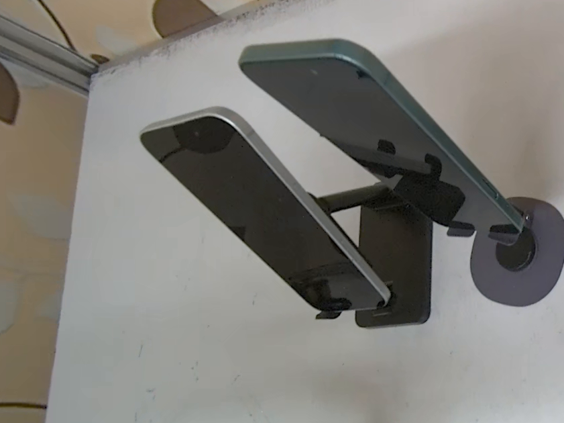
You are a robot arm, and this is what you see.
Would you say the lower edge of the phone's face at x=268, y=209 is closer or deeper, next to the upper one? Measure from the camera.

deeper

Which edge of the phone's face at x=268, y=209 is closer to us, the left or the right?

the right edge

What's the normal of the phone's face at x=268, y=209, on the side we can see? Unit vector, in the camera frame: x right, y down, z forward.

(-0.50, 0.66, -0.57)

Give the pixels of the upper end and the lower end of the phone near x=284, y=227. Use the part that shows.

x=170, y=112 and x=373, y=315

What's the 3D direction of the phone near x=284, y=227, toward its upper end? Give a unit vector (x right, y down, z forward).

(-0.63, -0.73, -0.29)

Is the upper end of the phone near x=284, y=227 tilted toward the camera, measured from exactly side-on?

yep

